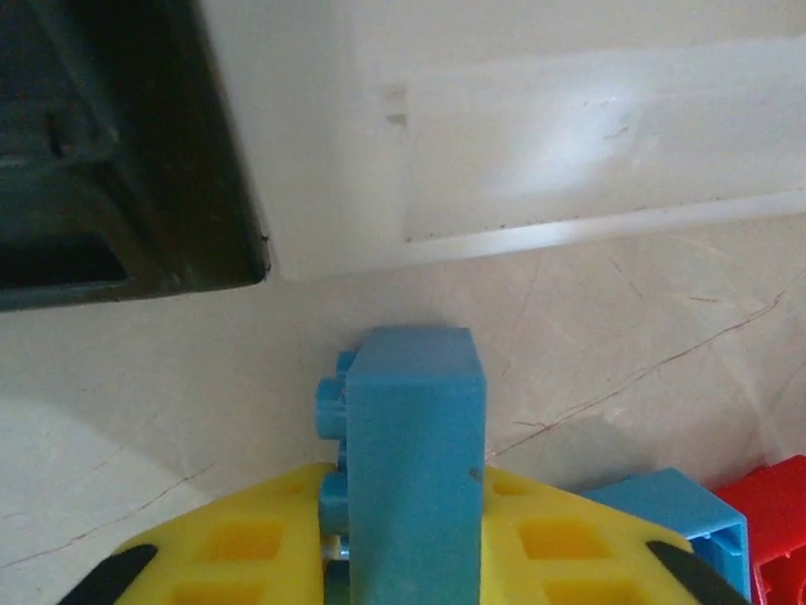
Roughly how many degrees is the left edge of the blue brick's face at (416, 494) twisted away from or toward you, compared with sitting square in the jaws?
2 deg away from me
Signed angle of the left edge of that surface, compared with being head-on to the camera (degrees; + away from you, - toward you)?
0
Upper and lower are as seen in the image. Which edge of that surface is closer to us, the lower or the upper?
The upper edge
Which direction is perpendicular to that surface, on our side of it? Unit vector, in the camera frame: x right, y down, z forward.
(-0.03, 0.15, -0.99)
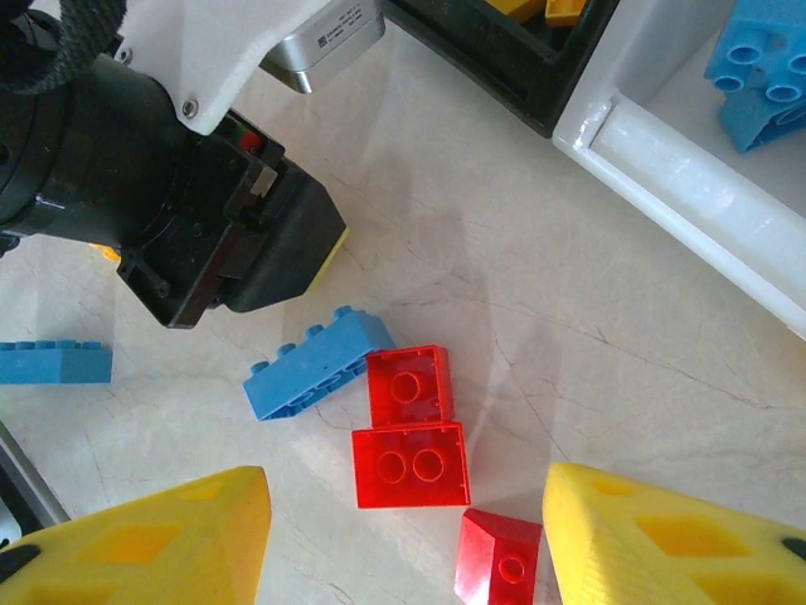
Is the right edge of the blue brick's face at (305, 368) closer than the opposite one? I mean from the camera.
Yes
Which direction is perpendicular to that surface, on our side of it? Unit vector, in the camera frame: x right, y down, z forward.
(-0.33, -0.15, -0.93)
